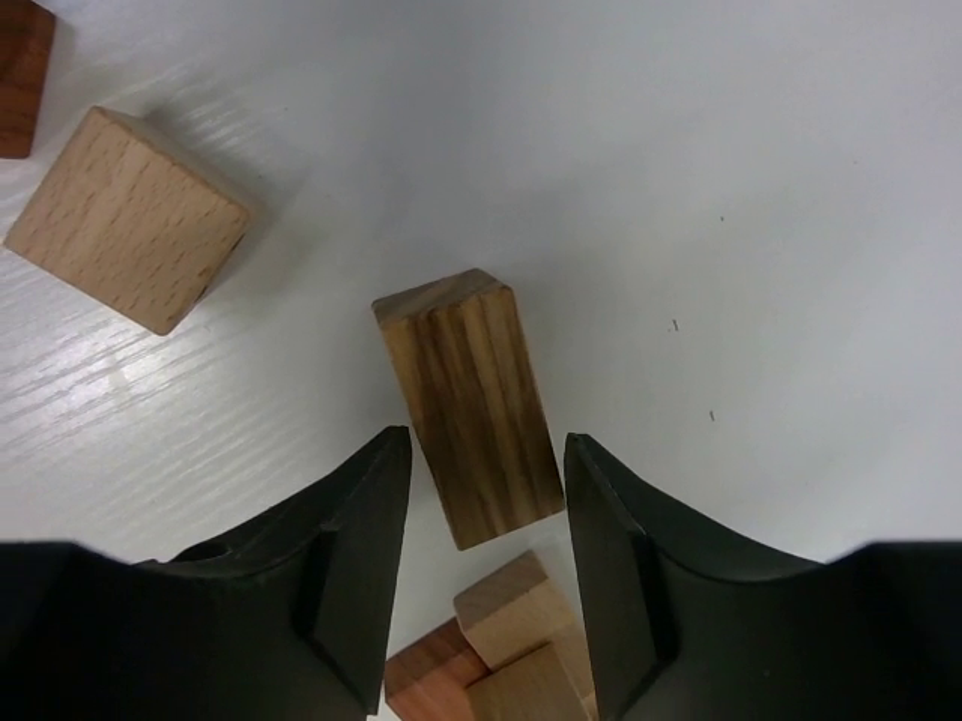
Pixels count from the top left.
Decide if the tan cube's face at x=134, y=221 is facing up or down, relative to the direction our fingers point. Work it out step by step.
Normal (right, down, forward): [0.25, 0.29, -0.93]
Fingers: [0.00, -0.75, 0.67]
Result: up
